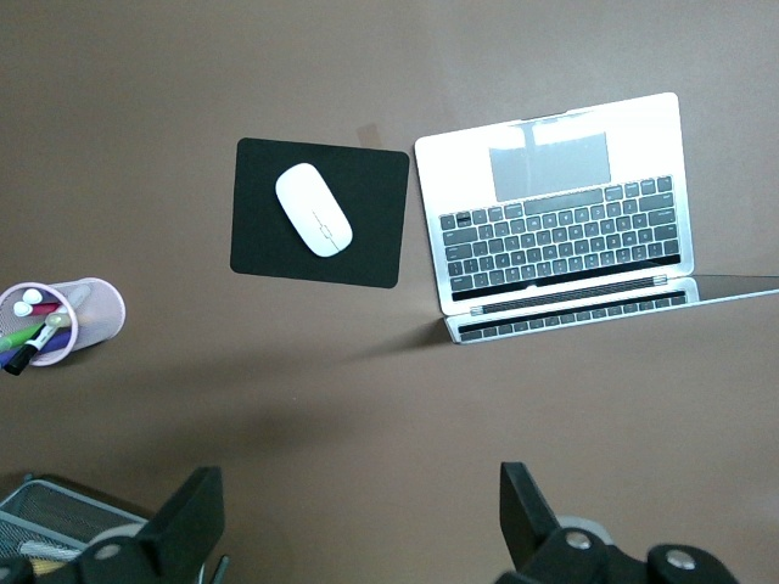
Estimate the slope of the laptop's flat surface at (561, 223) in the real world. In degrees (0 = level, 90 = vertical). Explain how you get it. Normal (right, down, forward): x=-0.04, y=0.11, z=-0.99
Up: x=-0.05, y=0.11, z=-0.99
Result: 1 degree
